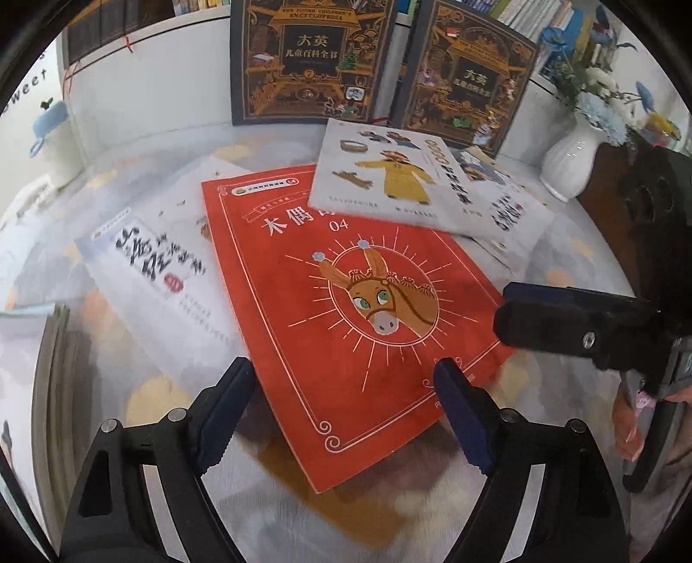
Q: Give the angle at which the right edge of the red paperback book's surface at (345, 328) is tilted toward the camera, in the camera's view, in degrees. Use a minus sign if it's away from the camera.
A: -12
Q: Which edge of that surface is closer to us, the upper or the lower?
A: the lower edge
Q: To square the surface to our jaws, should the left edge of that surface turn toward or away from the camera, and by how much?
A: turn it 9° away from the camera
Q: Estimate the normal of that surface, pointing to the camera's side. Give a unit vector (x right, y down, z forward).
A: x=0.18, y=-0.59, z=-0.79
